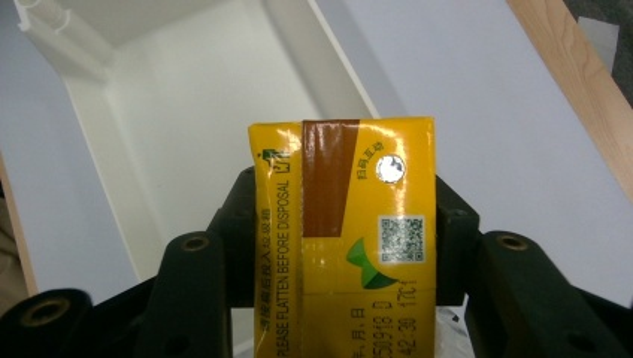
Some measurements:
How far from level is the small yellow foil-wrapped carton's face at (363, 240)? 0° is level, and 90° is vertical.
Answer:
10°
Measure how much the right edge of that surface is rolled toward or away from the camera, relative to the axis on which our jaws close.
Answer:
1° away
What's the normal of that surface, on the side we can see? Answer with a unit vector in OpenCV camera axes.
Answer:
[0.02, -0.01, -1.00]
